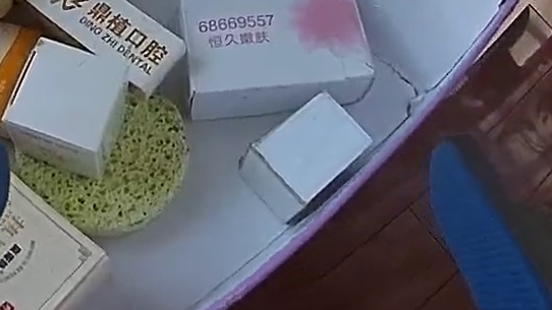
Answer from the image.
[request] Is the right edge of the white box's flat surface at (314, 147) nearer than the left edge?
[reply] Nope.
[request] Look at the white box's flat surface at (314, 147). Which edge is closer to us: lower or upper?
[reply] The lower edge.
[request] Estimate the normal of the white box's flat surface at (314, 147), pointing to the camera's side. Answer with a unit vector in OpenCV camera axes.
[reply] x=0.16, y=-0.28, z=-0.95
